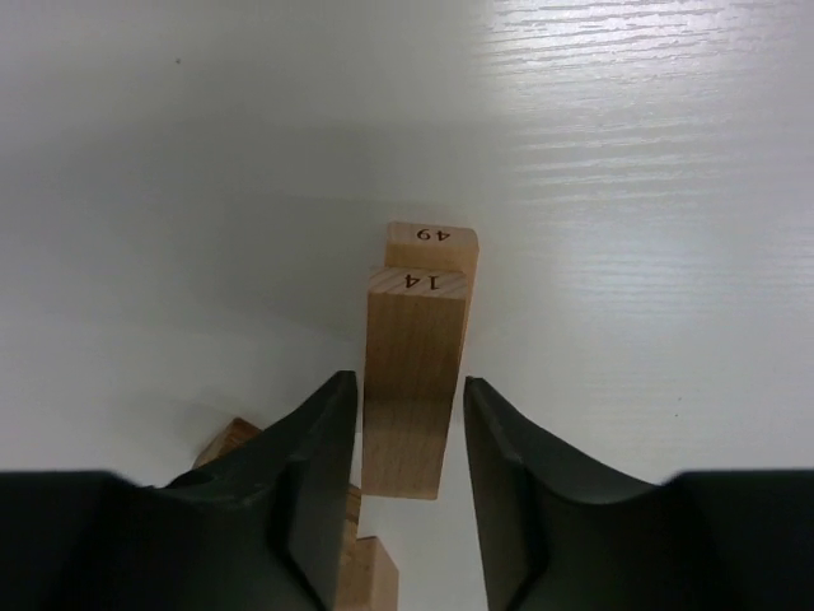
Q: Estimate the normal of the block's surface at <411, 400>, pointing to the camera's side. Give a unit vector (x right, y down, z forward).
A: x=-0.01, y=0.51, z=-0.86
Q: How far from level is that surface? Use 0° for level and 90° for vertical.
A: 2 deg.
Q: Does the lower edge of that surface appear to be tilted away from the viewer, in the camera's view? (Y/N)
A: Y
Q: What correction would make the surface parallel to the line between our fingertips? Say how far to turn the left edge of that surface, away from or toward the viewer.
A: 0 deg.
